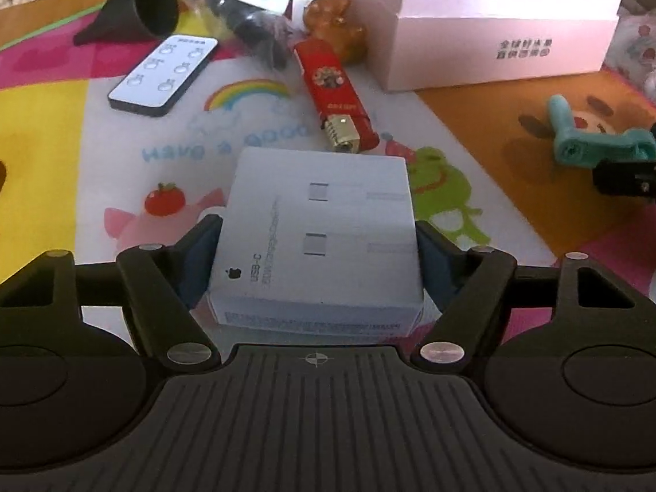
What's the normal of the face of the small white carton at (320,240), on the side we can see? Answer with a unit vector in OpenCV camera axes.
[0.02, -0.56, -0.83]

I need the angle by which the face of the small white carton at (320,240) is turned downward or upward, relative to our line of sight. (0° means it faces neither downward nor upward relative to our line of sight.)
upward by 35°

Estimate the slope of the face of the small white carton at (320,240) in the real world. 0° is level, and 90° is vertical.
5°

